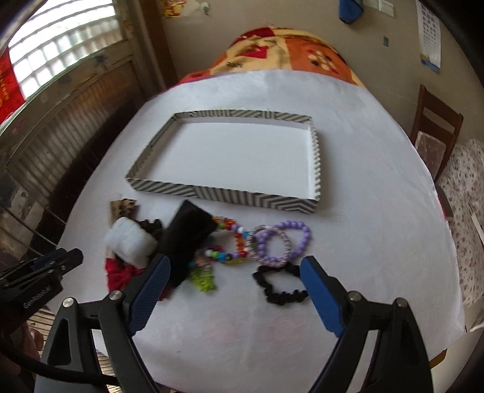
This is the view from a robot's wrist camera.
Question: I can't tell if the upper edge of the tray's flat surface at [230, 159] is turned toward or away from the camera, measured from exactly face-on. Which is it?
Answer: Away from the camera

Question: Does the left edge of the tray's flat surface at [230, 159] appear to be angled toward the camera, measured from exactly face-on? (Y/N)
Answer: N

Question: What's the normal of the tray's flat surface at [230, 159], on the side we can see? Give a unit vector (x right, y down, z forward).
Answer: x=-0.08, y=-0.58, z=-0.81

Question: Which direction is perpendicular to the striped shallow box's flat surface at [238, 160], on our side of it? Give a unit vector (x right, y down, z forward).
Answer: x=-0.08, y=-0.58, z=-0.81

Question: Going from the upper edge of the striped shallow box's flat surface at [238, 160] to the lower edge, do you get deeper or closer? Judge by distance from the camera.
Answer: Closer

